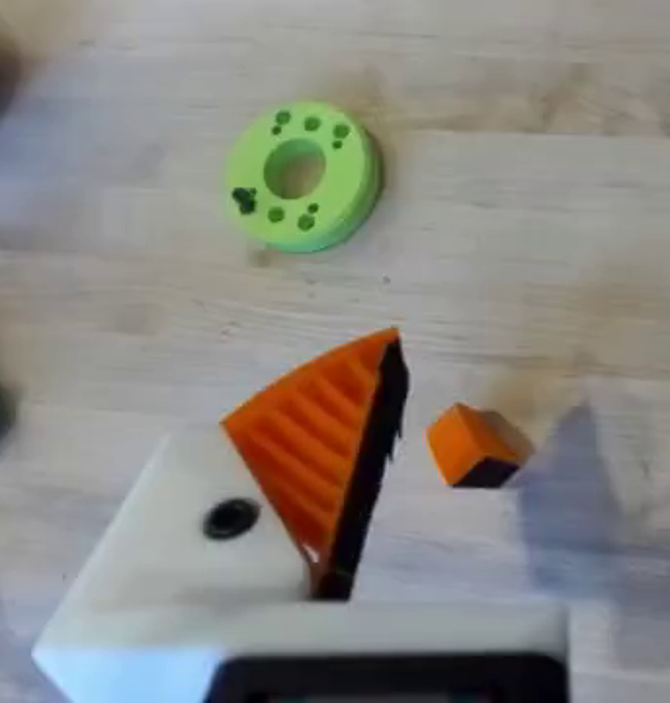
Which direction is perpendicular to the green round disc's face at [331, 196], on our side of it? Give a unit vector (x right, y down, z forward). [-0.42, -0.20, -0.88]
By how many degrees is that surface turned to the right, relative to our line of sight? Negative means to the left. -27
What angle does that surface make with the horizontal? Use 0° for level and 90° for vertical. 1°.
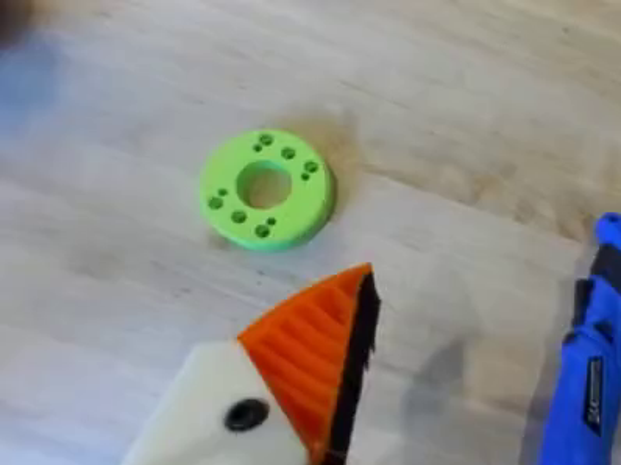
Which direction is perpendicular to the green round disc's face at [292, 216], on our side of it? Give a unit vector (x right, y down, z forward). [-0.21, -0.30, -0.93]
